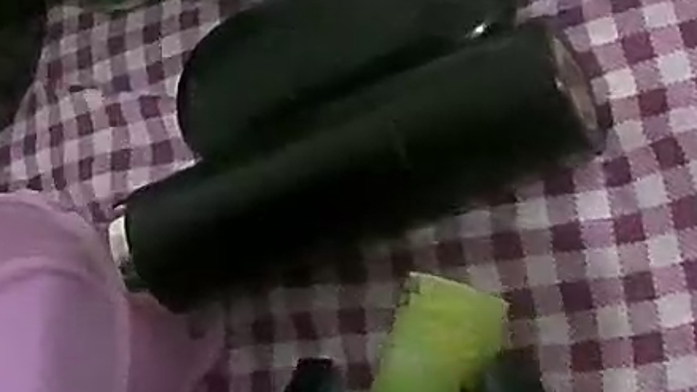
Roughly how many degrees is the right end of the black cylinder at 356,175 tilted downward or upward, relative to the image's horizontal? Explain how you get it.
Ends: right 586,73; left 126,276
Result: 24° up
